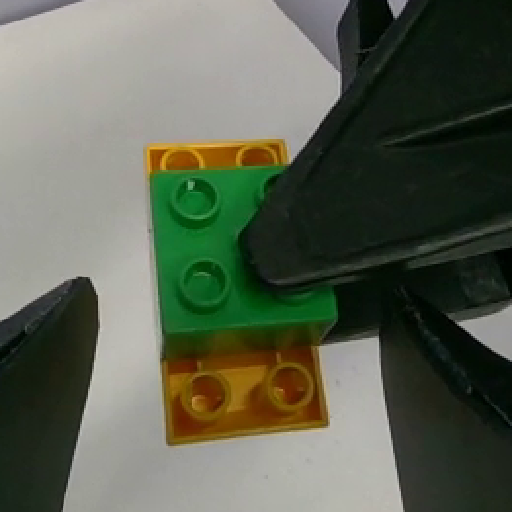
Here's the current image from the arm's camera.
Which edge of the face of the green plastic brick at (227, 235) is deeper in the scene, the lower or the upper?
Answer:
Upper.
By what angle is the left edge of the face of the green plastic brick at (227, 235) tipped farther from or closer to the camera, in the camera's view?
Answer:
Closer by 4 deg.
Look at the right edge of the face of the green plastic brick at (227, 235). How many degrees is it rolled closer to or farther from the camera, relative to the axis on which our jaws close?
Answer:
Farther by 6 deg.
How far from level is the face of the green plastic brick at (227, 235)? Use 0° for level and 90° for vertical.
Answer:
26 deg.
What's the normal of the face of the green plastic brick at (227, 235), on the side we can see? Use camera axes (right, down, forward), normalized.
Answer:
x=0.10, y=-0.31, z=-0.94
